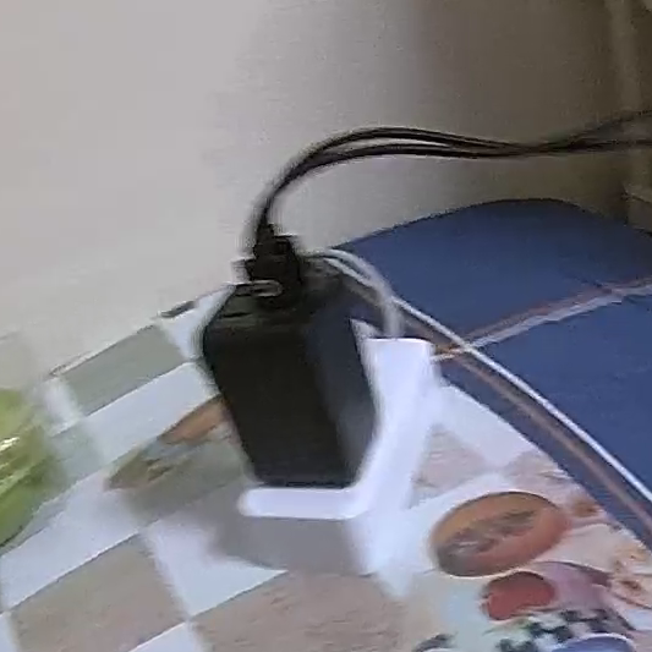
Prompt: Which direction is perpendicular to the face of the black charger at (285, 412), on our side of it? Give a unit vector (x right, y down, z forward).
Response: [-0.21, 0.53, -0.82]

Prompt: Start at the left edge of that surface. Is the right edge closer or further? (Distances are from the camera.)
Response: Closer.

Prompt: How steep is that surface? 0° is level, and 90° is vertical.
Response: 88°.

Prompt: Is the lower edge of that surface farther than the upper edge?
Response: Yes.

